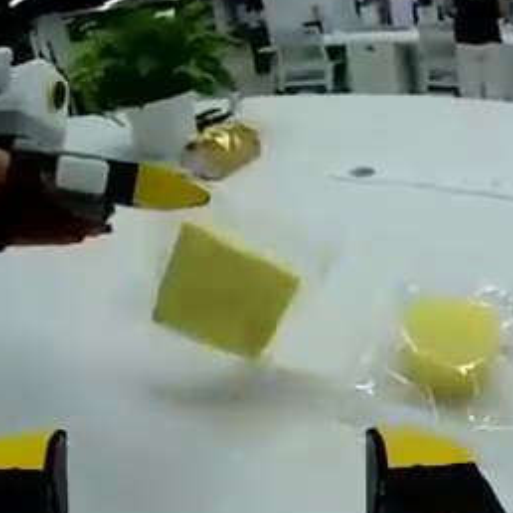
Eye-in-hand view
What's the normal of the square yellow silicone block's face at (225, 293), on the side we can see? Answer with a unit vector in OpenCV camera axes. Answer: x=0.11, y=0.33, z=-0.94
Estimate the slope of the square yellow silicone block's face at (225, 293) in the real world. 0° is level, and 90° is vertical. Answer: 79°
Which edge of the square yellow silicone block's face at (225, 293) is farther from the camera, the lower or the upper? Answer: Lower
